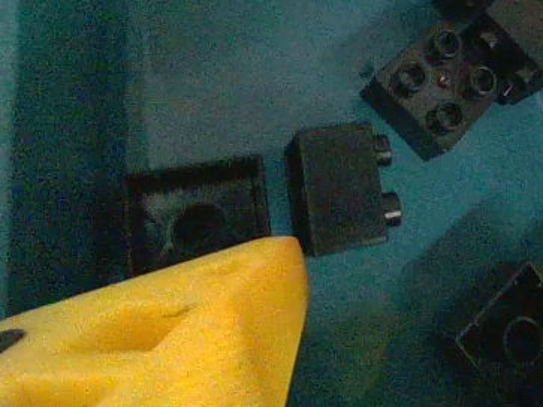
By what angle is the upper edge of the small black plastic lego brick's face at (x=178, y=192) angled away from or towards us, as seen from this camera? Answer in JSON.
{"direction": "away", "degrees": 8}
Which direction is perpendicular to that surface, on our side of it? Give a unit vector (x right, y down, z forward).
(0.07, -0.11, -0.99)
